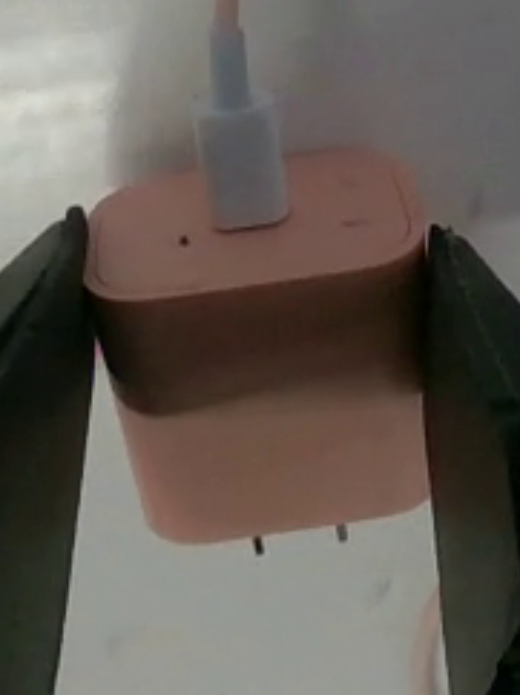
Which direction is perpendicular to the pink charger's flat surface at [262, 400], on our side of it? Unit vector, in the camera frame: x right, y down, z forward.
[0.05, 0.67, -0.74]
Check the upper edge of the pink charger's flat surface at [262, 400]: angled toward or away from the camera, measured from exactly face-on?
Toward
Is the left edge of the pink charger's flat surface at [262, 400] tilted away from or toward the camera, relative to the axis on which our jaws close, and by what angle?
5 deg toward
